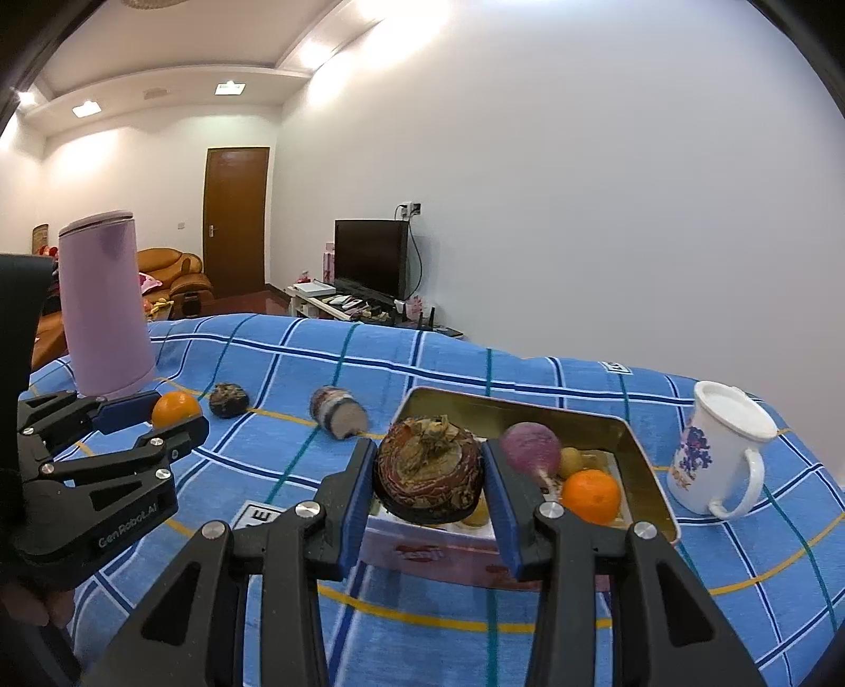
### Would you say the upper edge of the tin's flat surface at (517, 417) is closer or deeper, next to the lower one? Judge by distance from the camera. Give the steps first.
Normal (right, down, forward): x=-0.21, y=0.40, z=-0.89
Result: closer

